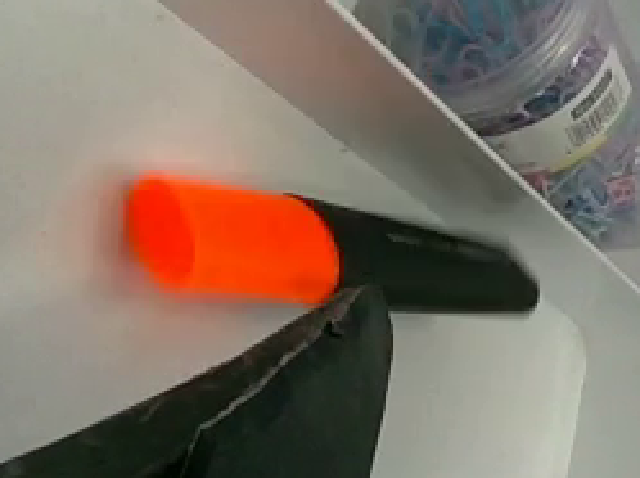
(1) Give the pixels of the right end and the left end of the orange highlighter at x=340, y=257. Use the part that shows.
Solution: x=540, y=285 and x=121, y=226
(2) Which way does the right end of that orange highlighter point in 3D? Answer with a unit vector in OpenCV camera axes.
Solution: (0.72, 0.12, 0.69)
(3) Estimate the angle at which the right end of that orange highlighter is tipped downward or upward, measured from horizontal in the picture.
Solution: 8 degrees down.
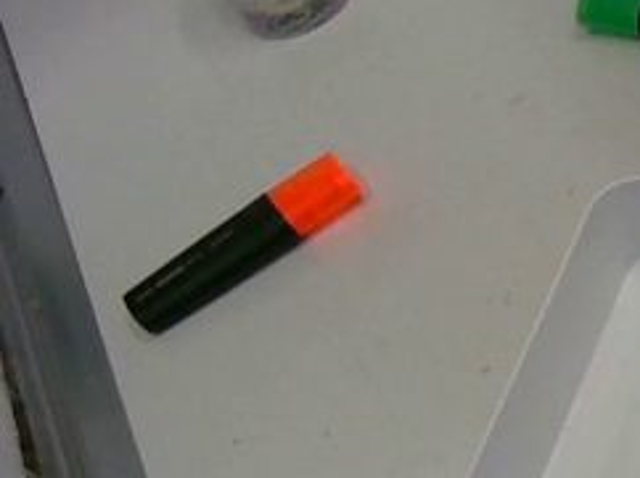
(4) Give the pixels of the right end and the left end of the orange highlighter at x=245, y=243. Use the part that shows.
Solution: x=349, y=172 and x=134, y=319
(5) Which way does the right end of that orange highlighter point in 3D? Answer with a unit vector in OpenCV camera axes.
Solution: (0.79, -0.61, -0.06)
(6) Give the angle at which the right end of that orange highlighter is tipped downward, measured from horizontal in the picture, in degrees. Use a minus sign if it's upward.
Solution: -34
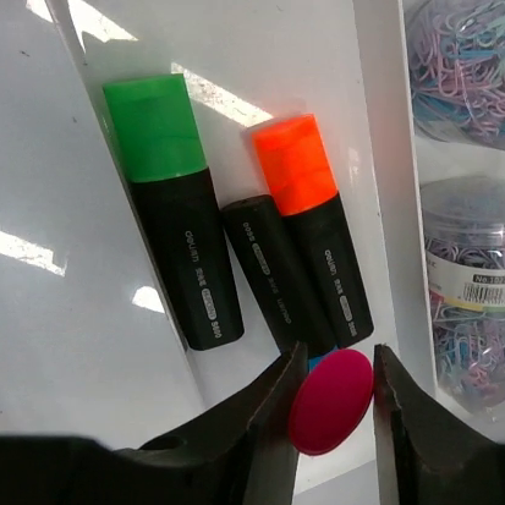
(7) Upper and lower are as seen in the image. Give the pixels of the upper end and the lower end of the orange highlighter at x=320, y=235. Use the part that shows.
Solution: x=277, y=122 and x=360, y=341
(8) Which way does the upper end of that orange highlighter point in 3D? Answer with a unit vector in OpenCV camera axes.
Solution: (-0.38, -0.89, -0.25)
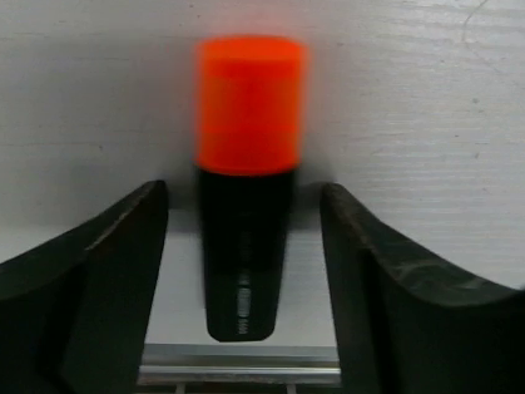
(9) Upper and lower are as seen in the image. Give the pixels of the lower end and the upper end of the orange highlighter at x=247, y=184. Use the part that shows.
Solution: x=238, y=341 and x=256, y=35
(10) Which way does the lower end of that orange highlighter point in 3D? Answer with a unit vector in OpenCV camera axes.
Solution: (-0.06, 0.83, 0.55)
